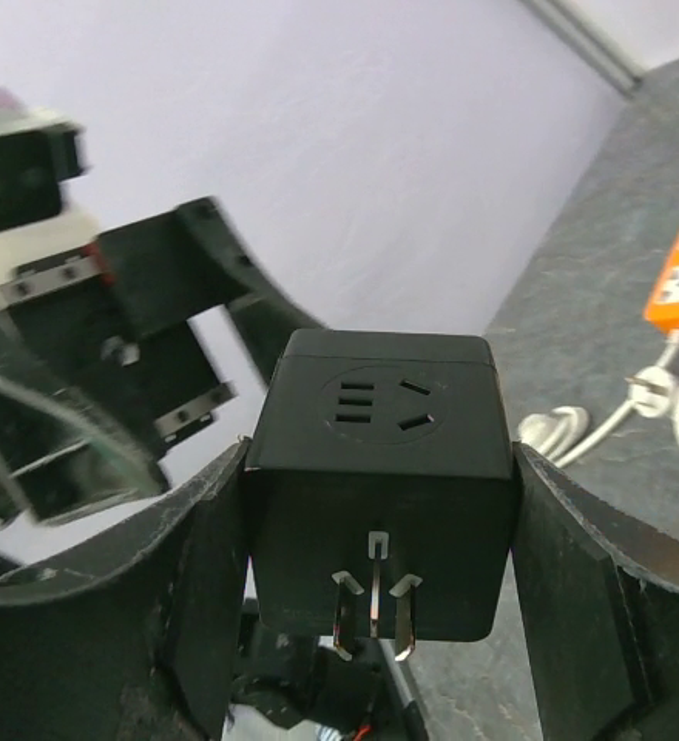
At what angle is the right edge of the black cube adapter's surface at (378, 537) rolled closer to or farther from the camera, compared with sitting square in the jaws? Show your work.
Normal (right, down, forward): [-0.11, 0.46, -0.88]
Line between the fingertips: [1.00, -0.01, -0.08]
Result: Closer to the camera by 2°
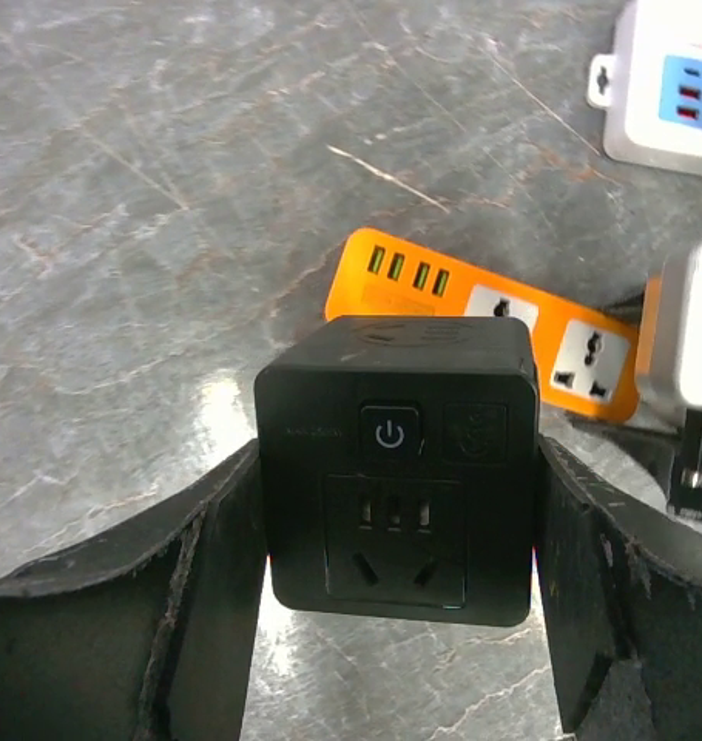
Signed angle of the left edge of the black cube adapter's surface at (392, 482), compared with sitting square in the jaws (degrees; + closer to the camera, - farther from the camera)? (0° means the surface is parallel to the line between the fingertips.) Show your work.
Normal (right, down, forward): [-0.21, 0.16, -0.96]
Line between the fingertips: [0.99, -0.01, -0.10]
Result: -7
